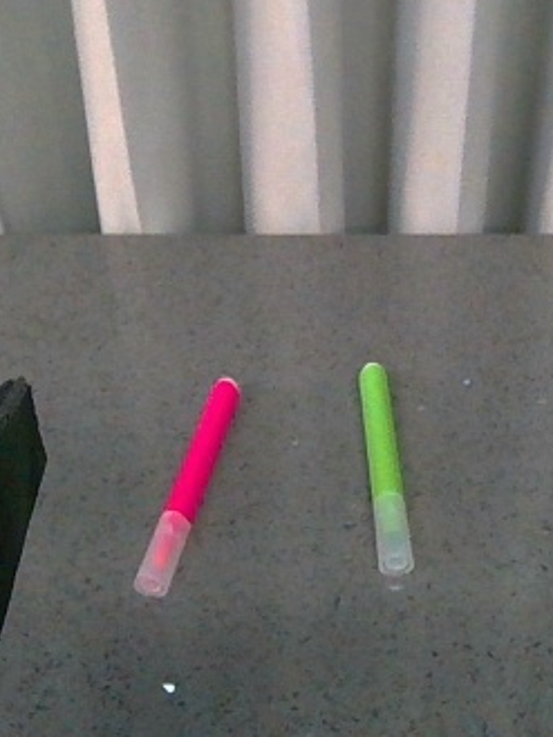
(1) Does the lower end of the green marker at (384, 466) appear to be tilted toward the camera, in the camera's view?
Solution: Yep
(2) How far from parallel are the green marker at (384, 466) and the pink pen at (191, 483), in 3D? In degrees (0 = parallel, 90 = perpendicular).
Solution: 12 degrees
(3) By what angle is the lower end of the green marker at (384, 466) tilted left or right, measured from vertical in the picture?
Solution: Right by 7 degrees
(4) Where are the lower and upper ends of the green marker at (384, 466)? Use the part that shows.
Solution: (397, 575) and (371, 363)
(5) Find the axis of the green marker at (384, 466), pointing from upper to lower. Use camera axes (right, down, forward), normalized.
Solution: x=-0.01, y=0.64, z=-0.77
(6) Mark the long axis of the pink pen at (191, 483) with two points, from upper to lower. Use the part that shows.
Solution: (231, 379) and (147, 596)
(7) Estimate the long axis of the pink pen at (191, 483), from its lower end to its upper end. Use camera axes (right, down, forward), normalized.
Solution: x=0.21, y=-0.64, z=0.74
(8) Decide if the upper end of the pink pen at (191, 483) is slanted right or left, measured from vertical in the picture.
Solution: Right
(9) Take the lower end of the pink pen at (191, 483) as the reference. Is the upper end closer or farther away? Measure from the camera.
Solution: Farther away
